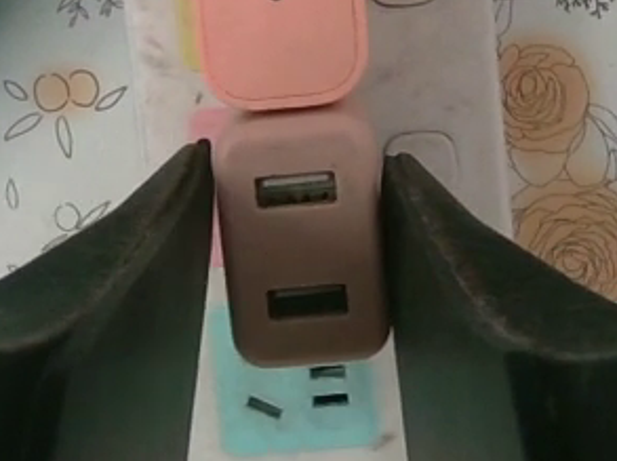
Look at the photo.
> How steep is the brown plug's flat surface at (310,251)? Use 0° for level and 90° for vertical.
1 degree
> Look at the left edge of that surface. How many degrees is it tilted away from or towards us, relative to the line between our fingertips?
Away by 1 degree
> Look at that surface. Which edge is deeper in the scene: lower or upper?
Lower
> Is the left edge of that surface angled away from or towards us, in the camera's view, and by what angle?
Away by 1 degree
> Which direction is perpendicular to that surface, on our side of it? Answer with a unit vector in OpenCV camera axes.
(-0.01, 0.27, -0.96)
